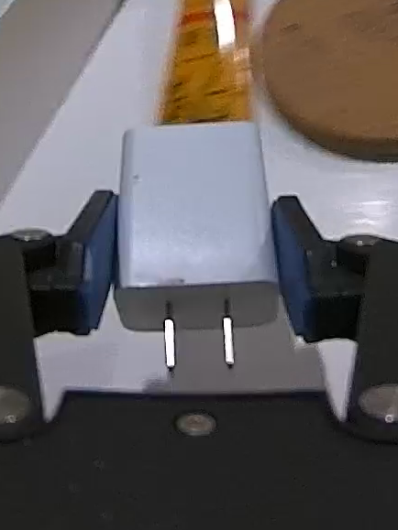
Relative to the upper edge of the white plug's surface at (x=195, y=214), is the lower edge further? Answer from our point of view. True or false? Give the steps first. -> Normal (right, down, forward): [-0.04, -0.55, -0.84]
Result: False
